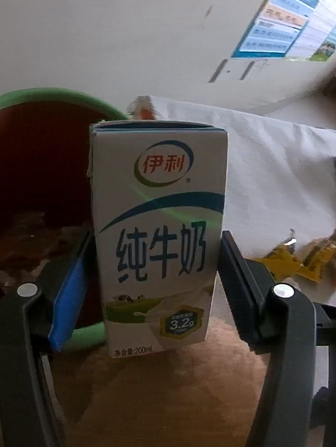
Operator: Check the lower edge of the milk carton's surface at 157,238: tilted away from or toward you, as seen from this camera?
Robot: away
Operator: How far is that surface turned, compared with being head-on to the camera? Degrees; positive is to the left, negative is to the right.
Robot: -14
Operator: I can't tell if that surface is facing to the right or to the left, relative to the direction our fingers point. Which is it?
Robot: right
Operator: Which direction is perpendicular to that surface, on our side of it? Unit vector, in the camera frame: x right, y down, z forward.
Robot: x=0.26, y=0.39, z=-0.88
